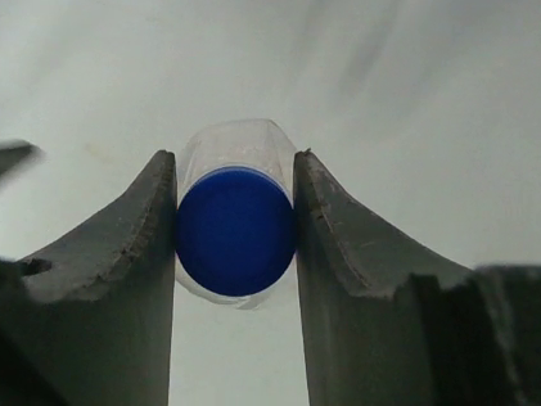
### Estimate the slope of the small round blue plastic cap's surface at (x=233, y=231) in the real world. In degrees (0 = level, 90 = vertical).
26 degrees

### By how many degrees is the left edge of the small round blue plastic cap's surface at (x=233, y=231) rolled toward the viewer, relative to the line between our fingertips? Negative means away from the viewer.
1

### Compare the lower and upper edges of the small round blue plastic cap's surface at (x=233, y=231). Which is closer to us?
upper

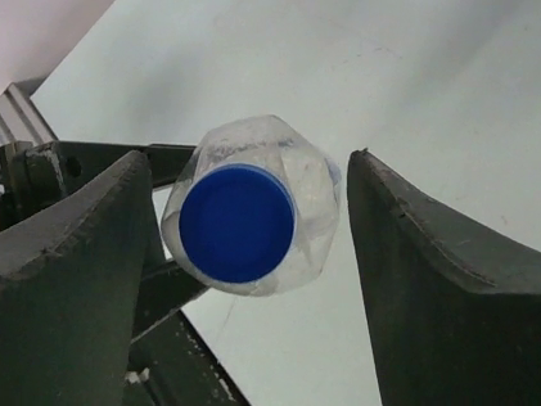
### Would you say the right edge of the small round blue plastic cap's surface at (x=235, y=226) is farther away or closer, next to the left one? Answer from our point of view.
closer

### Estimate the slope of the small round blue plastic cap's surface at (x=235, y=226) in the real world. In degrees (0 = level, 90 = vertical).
27 degrees

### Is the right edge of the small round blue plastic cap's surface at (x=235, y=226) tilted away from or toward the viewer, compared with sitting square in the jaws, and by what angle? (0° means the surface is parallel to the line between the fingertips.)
9 degrees toward

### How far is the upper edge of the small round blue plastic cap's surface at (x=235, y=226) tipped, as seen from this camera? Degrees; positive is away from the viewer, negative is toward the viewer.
-6

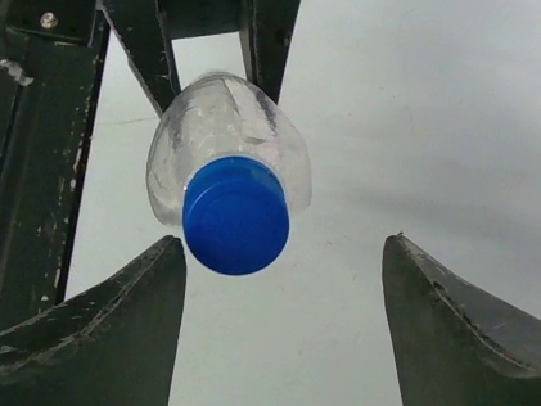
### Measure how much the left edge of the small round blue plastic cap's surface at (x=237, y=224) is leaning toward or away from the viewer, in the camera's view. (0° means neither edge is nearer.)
3 degrees toward

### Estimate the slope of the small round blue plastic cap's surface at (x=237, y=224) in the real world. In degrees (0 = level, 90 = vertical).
38 degrees

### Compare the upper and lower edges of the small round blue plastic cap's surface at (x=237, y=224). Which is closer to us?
upper

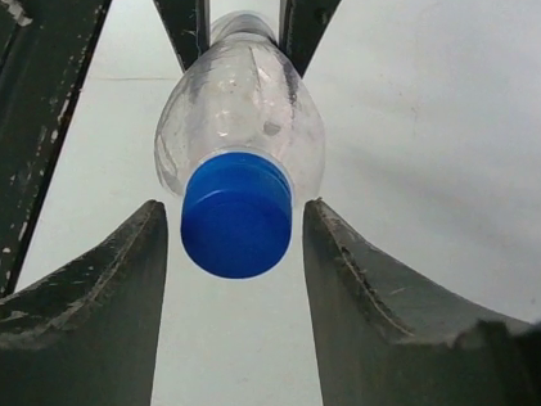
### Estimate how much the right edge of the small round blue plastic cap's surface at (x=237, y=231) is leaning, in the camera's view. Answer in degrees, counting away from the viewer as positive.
0

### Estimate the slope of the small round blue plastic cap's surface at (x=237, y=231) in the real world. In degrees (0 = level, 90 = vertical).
40 degrees

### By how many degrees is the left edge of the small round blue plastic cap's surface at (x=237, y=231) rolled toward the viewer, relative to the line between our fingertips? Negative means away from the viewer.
0

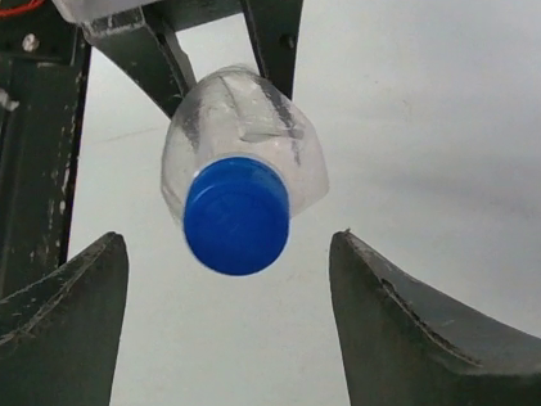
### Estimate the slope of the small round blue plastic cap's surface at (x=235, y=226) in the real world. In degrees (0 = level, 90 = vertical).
34 degrees

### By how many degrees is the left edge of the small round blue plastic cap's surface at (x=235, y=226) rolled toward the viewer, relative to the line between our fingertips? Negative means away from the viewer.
-3

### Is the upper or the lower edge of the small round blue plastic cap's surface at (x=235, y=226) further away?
lower

